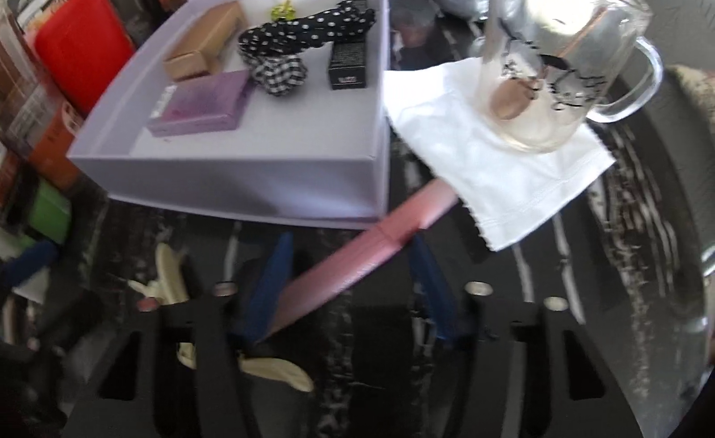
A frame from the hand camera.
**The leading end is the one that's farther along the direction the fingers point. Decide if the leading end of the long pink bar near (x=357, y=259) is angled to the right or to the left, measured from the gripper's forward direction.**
right

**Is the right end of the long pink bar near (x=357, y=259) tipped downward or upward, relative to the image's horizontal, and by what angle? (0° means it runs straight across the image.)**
up by 36°

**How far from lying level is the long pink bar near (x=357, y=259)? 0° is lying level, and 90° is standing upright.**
1°

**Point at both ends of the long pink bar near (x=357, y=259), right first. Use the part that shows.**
(x=450, y=185) and (x=259, y=324)

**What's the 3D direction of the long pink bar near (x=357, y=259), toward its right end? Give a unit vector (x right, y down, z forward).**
x=0.80, y=-0.58, z=0.14

